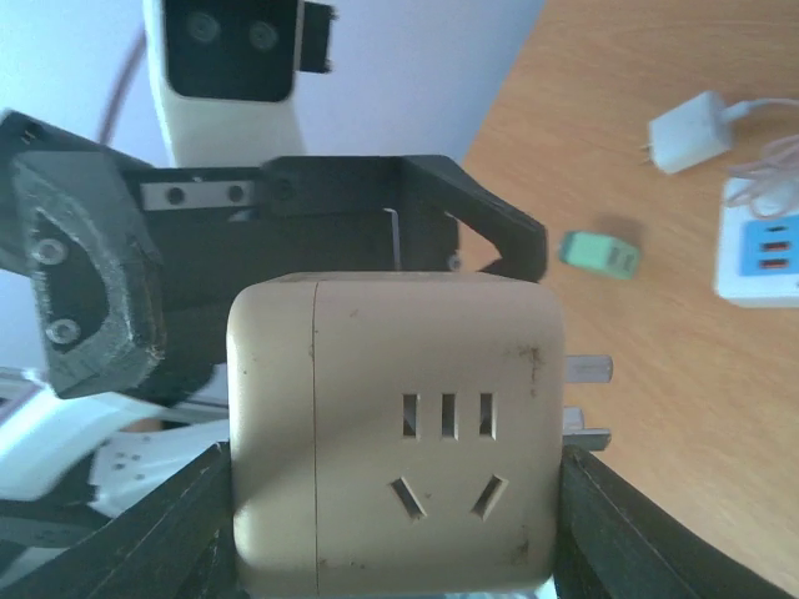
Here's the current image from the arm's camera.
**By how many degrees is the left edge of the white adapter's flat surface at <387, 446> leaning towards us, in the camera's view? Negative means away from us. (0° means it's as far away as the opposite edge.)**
1

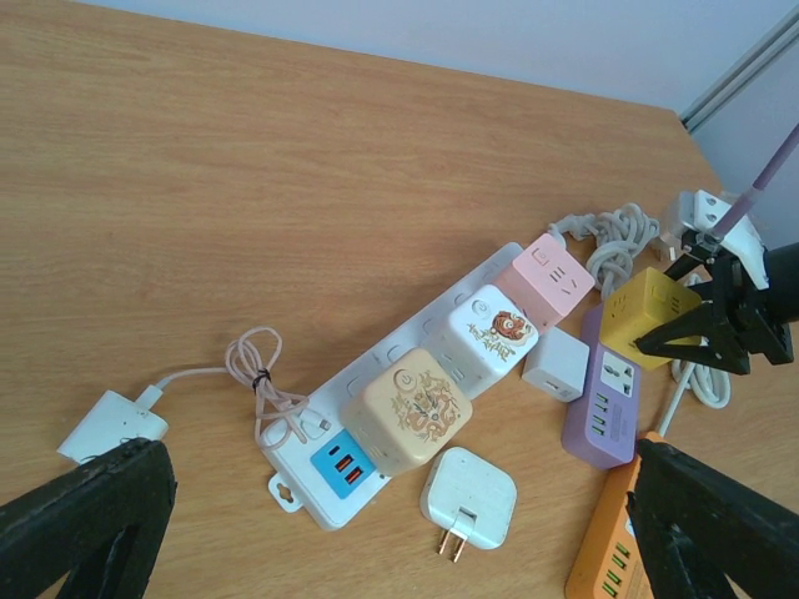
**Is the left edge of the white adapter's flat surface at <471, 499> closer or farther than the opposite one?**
closer

